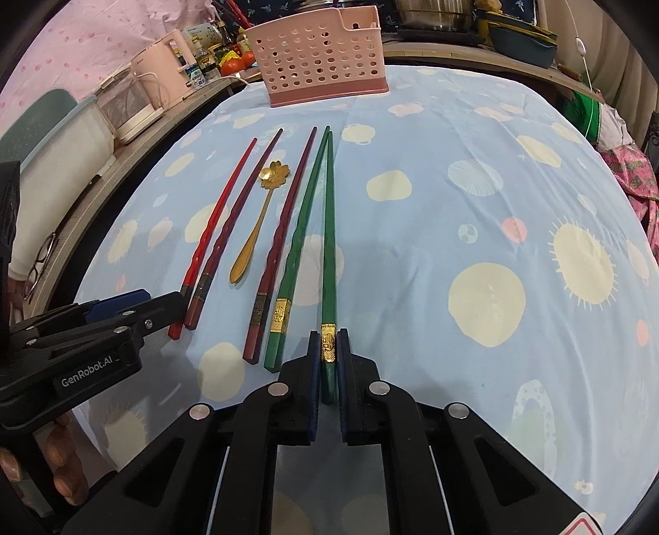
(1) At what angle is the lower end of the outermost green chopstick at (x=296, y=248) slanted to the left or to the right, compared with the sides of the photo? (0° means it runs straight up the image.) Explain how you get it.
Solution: Ends: lower (x=270, y=372); upper (x=328, y=126)
Result: 13° left
